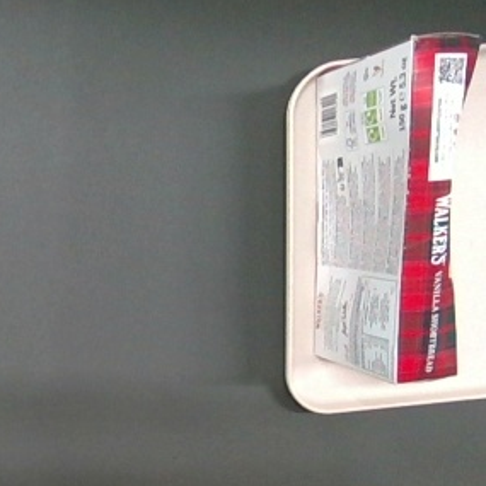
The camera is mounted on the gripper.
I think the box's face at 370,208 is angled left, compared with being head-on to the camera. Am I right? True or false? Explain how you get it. Normal (right, down, forward): x=-0.92, y=0.06, z=-0.38
Result: True
